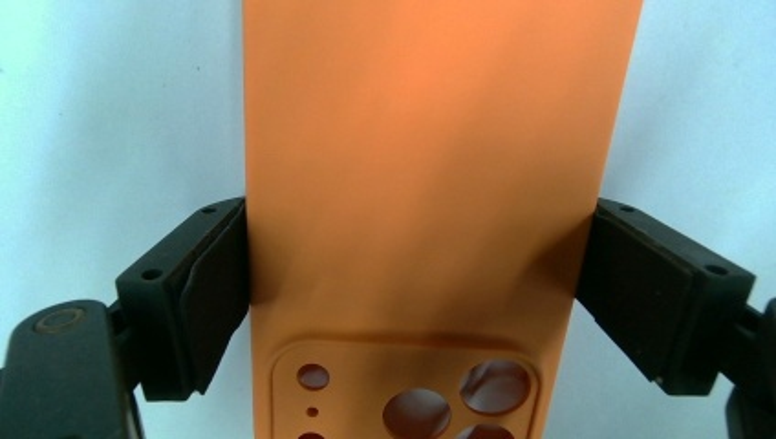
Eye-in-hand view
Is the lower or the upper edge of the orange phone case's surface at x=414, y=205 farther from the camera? Lower
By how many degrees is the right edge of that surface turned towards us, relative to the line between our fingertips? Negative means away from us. -1
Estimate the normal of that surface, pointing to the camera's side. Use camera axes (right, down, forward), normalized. (0.02, 0.26, -0.97)
